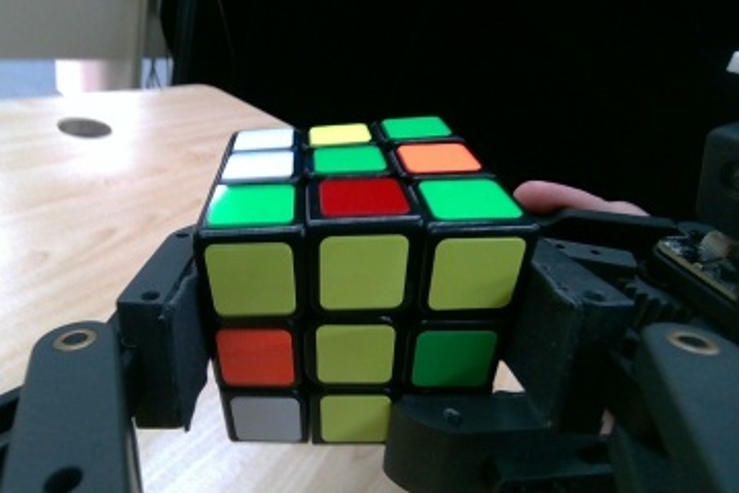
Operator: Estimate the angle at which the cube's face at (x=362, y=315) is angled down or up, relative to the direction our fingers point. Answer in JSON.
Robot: {"direction": "down", "degrees": 9}
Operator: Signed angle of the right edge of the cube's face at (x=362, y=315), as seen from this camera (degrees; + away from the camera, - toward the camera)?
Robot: 5
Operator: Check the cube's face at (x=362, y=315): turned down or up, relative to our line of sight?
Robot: Down.
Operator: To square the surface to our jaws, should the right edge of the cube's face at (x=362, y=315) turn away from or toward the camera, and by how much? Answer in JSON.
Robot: {"turn": "away", "degrees": 2}
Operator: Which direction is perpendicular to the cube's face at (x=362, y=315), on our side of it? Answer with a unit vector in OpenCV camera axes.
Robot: [0.09, 0.44, -0.89]
